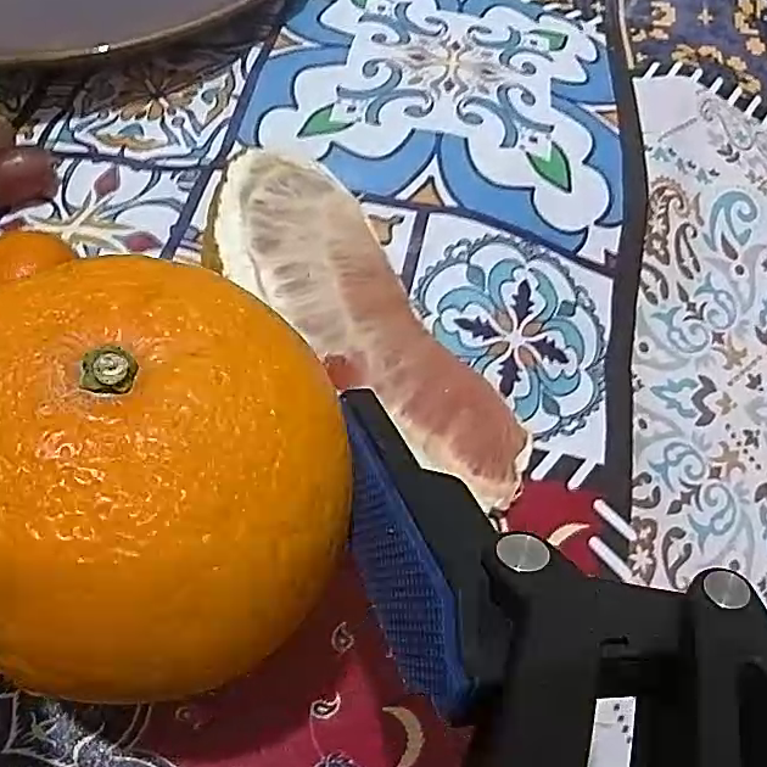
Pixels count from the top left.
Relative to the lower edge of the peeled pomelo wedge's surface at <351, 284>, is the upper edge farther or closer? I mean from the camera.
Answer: Farther
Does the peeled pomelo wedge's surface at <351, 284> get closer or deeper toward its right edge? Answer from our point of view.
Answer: Deeper
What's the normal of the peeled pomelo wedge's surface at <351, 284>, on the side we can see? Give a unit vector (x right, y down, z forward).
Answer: [0.49, -0.58, -0.64]
